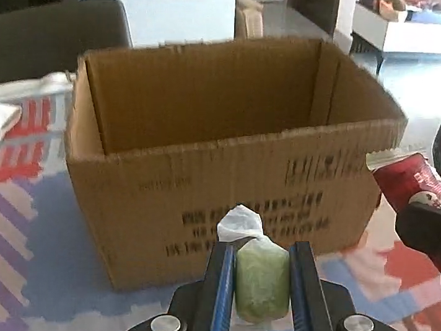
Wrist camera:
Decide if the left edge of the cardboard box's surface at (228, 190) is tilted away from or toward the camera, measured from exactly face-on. Toward.
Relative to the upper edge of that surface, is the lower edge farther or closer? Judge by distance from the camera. Farther.
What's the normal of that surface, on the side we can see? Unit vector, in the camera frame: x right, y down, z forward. x=0.20, y=0.67, z=-0.72
